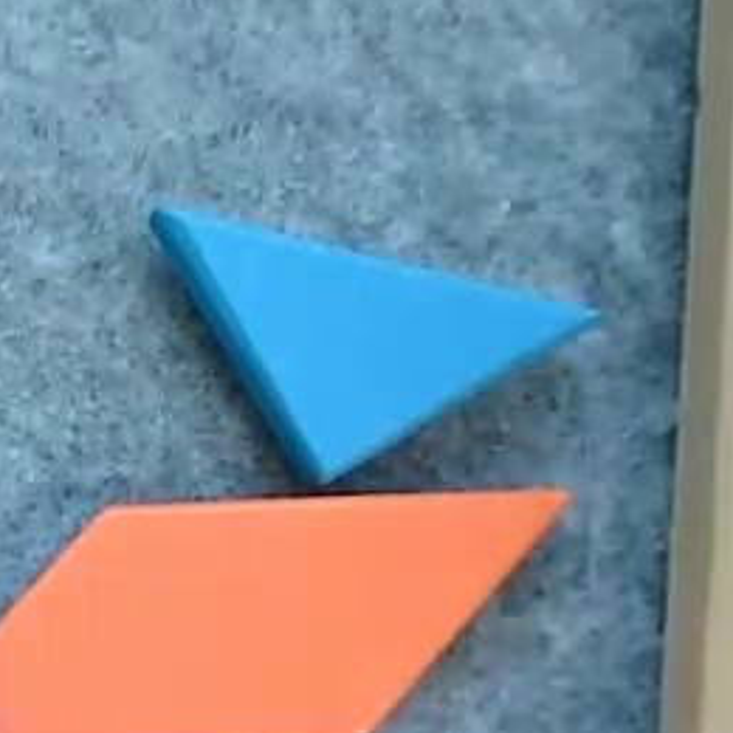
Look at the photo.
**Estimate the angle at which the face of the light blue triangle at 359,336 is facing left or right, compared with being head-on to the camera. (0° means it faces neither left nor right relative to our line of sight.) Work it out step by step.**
Normal (right, down, forward): [0.26, -0.20, -0.95]
Result: right by 15 deg

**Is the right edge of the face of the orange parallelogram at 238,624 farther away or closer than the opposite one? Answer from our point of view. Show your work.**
Normal (right, down, forward): [0.26, -0.26, -0.93]
Result: farther away

